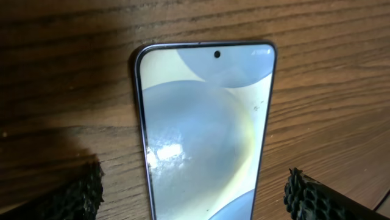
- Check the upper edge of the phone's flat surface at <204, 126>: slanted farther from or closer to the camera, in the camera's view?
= Closer to the camera
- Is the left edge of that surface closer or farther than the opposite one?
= Closer
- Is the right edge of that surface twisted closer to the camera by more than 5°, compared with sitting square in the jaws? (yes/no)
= No
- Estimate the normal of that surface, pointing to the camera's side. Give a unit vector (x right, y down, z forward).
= [0.39, 0.34, -0.85]
